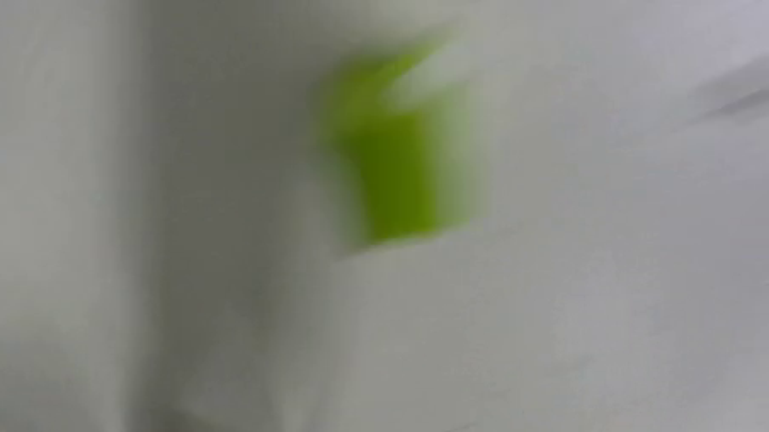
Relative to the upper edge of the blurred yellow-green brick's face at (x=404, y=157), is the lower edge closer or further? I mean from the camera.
Further.
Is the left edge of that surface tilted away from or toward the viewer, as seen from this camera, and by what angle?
3 degrees toward the viewer.
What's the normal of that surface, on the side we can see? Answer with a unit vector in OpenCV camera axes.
[0.02, 0.58, -0.82]
